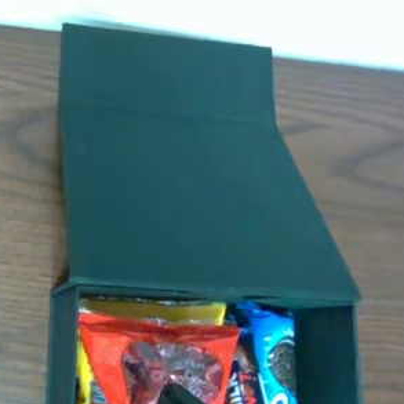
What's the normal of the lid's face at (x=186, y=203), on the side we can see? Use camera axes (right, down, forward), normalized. (0.38, -0.65, -0.66)
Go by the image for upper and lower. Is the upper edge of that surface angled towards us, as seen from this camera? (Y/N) N
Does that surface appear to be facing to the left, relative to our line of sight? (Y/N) N
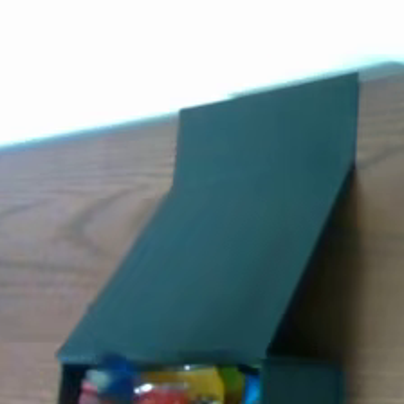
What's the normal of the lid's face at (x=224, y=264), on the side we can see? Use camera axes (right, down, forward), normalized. (-0.63, -0.64, -0.44)
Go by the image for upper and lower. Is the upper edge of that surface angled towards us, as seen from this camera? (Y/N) N
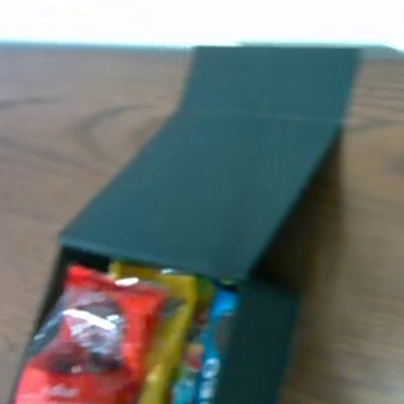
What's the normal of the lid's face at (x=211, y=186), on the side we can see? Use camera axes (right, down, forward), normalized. (-0.47, -0.67, -0.57)
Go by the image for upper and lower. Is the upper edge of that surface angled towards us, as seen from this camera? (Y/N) N
